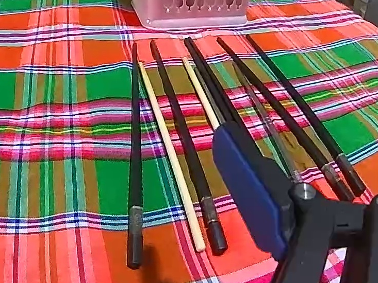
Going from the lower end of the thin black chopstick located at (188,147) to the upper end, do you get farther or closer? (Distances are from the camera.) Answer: farther
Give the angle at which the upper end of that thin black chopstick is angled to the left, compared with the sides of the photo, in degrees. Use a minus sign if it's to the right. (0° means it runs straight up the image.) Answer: 18
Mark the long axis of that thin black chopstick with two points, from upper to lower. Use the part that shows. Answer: (151,40) and (221,254)
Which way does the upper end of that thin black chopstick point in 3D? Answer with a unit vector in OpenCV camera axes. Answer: (-0.26, -0.73, 0.63)
